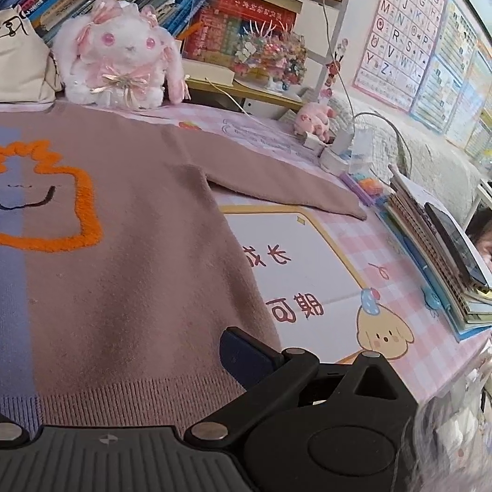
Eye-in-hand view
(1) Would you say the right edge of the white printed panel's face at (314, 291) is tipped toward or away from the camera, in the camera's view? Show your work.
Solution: Normal (right, down, forward): [0.40, -0.72, -0.57]
Result: Away from the camera
